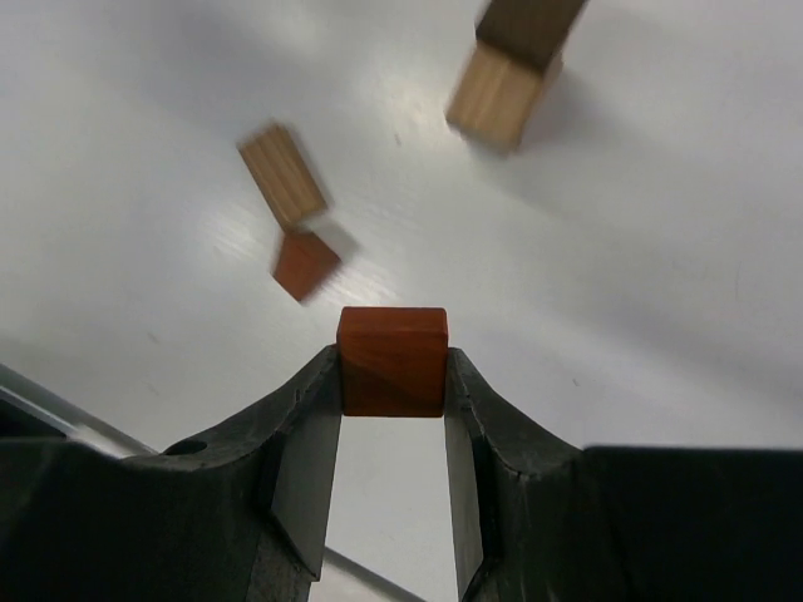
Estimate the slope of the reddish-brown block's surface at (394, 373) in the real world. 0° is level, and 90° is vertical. 14 degrees
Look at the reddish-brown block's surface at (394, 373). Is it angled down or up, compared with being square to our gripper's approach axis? up
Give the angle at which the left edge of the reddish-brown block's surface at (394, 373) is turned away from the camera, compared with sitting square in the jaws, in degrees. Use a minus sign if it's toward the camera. 2
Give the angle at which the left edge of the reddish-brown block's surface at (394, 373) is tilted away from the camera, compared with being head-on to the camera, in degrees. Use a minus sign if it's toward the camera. 6
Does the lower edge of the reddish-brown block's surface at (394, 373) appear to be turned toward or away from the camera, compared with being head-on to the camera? away
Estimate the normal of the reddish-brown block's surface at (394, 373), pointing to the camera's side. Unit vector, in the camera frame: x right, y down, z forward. [-0.07, 0.39, -0.92]
